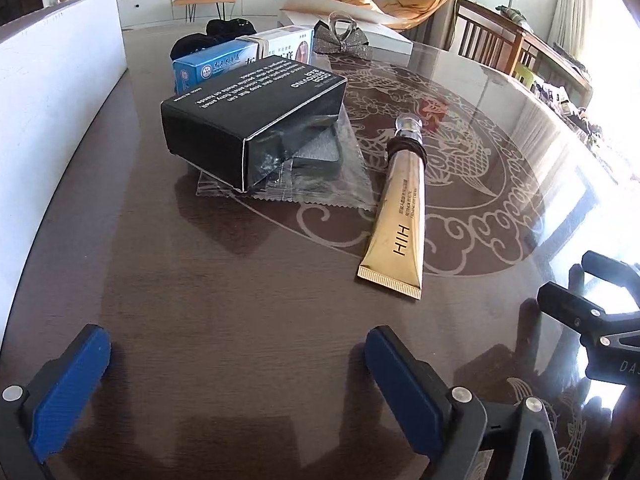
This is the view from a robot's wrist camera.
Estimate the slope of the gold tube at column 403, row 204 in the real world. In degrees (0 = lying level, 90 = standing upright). 10°
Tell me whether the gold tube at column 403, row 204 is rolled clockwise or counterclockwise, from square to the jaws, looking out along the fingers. Clockwise
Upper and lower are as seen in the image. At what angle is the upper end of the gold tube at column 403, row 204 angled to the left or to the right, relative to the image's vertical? To the right by 6°
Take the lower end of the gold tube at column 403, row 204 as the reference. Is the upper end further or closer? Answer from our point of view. Further
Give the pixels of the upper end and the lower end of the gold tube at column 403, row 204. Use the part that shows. column 407, row 114 and column 390, row 293
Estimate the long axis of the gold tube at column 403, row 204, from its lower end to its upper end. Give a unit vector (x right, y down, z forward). (0.26, -0.82, 0.50)
